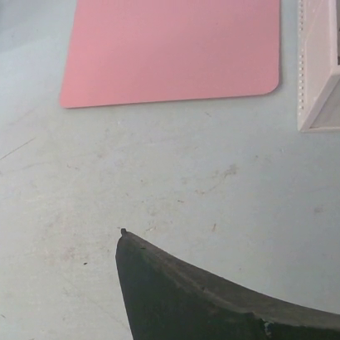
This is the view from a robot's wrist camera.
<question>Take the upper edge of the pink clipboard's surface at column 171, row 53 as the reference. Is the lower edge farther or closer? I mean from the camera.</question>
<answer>closer</answer>
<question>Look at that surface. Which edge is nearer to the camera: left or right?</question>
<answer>the right edge</answer>
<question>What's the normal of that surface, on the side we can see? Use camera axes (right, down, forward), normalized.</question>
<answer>(-0.08, -0.36, -0.93)</answer>
